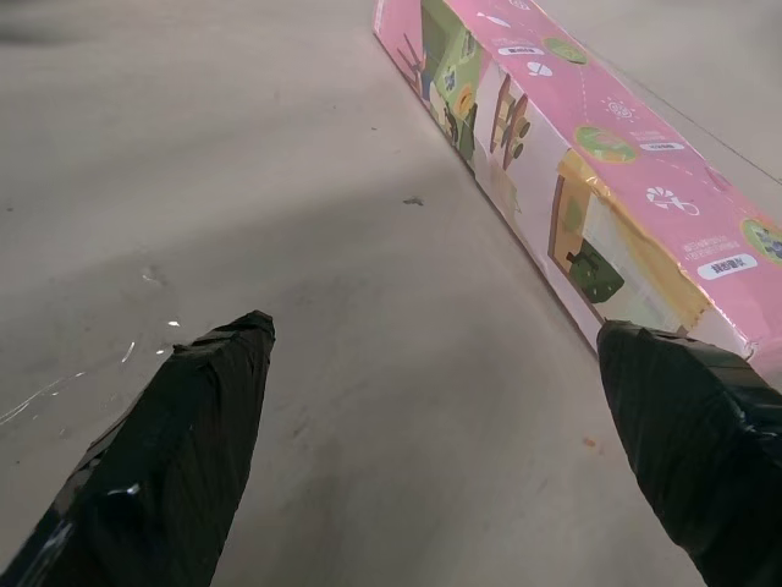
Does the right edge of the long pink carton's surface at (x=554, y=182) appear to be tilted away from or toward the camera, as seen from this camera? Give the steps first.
Normal (right, down, forward): x=-0.92, y=0.18, z=-0.36
Result: toward the camera
